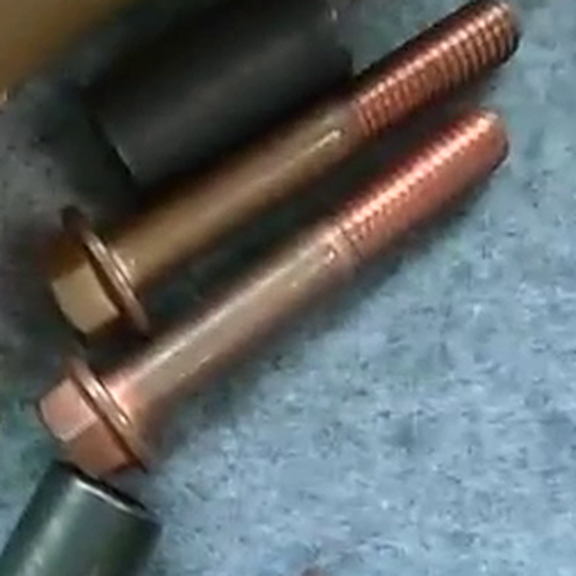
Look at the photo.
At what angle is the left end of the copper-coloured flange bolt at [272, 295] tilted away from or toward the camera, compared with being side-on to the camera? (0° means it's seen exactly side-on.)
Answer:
Toward by 15 degrees.
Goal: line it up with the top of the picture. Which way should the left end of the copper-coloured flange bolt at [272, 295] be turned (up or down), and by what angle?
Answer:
Turn it up by 36 degrees.
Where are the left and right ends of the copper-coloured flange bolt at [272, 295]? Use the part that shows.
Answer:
[61, 449] and [503, 125]
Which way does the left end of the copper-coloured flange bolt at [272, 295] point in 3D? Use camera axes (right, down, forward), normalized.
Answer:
x=-0.78, y=0.56, z=-0.26
